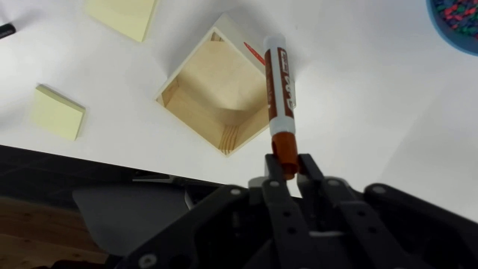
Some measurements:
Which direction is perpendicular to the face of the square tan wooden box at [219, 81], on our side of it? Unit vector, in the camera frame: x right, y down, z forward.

x=-0.12, y=0.61, z=-0.78

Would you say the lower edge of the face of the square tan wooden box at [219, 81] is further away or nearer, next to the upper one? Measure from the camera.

Further away.

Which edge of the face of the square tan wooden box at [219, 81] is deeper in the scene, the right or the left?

The left edge.

